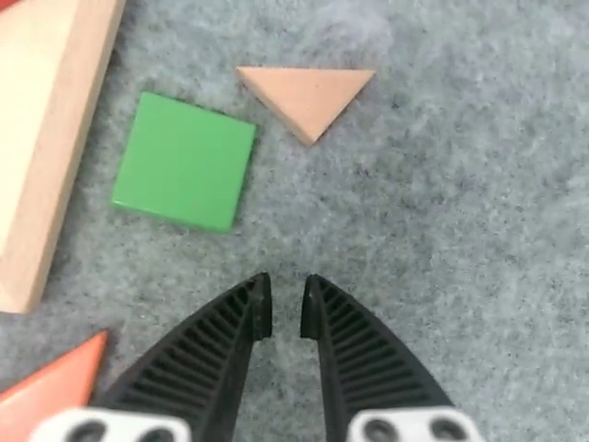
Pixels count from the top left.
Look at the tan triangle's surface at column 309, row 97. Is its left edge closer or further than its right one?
Closer.
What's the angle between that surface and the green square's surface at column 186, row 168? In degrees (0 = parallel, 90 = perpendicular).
1 deg.
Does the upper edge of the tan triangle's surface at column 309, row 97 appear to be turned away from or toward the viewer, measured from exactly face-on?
Away.
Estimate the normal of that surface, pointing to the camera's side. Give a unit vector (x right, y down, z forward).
(0.23, -0.07, -0.97)
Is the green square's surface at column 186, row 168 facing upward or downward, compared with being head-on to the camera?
Up.
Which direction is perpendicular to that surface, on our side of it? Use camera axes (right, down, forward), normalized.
(0.23, -0.08, -0.97)
